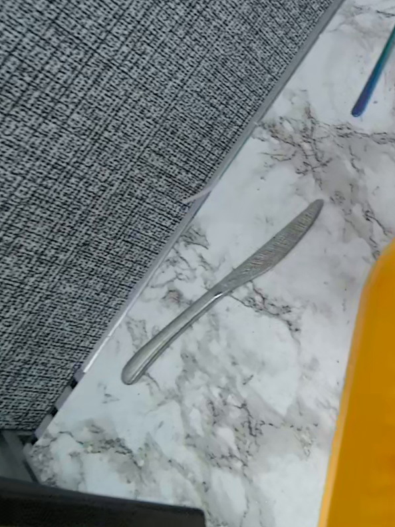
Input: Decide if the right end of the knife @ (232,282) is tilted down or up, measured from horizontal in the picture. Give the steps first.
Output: Ends: right (327,205); left (116,376)
Result: Up.
